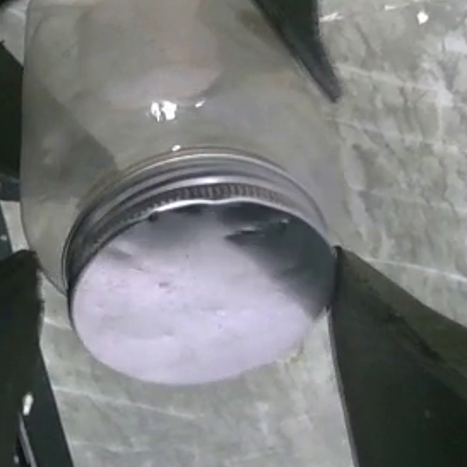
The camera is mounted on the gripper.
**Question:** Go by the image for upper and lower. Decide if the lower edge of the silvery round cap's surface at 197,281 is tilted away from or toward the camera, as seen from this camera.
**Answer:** away

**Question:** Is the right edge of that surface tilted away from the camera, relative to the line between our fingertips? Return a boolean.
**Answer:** true

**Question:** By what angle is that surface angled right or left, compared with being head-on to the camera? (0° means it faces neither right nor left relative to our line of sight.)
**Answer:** right by 11 degrees

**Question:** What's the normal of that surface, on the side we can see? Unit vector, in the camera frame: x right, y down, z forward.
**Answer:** [0.18, 0.63, -0.76]

